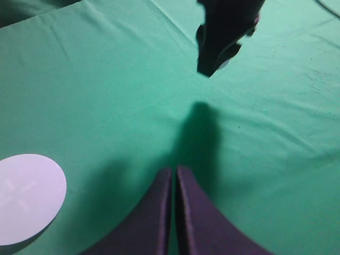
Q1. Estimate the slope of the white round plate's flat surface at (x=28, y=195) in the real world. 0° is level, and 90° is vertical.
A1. 5 degrees

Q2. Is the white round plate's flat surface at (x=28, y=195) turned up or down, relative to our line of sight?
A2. up

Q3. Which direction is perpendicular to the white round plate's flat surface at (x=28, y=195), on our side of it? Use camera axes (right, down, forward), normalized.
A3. x=0.04, y=-0.58, z=-0.82

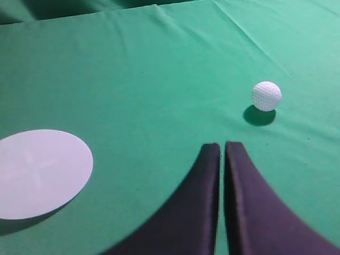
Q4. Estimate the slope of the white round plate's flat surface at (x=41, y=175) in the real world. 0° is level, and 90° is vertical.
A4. 5 degrees

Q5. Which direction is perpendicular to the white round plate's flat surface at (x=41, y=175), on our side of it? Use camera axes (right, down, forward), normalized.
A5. x=0.03, y=-0.72, z=-0.69

